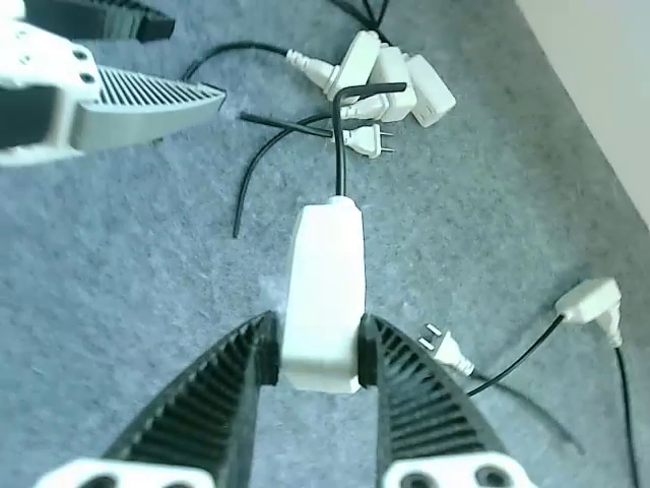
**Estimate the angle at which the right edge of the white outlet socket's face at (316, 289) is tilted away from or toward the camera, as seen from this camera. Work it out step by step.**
Normal (right, down, forward): x=0.00, y=-0.67, z=-0.74
Result: toward by 1 deg

